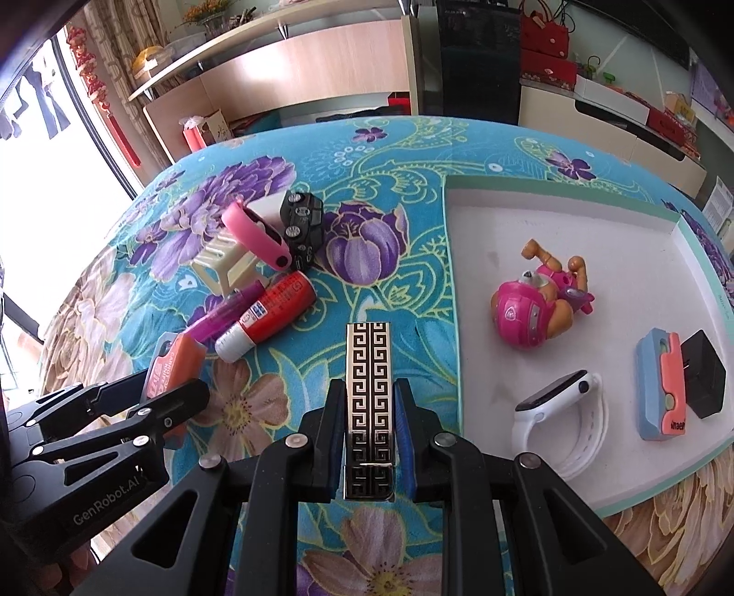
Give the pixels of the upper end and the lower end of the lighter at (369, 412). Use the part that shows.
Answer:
(370, 321) and (368, 501)
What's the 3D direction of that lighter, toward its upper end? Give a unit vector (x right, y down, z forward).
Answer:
x=0.01, y=-0.86, z=0.51
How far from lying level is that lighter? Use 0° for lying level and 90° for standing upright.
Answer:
3 degrees
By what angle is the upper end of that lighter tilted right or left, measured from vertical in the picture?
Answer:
right by 1 degree
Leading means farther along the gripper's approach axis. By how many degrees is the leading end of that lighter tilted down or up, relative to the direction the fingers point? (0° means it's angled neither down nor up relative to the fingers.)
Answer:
up by 48 degrees
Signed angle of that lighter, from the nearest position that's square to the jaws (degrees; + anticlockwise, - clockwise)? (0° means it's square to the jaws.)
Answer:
-1
